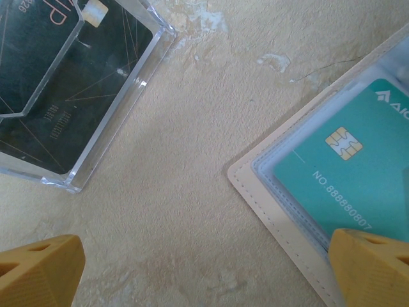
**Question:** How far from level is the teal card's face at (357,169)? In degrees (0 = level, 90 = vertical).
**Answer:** 7°

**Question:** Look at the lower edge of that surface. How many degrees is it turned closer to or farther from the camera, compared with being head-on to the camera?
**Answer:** 3° closer

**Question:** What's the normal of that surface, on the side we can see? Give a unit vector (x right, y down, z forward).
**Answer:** (-0.35, -0.11, -0.93)

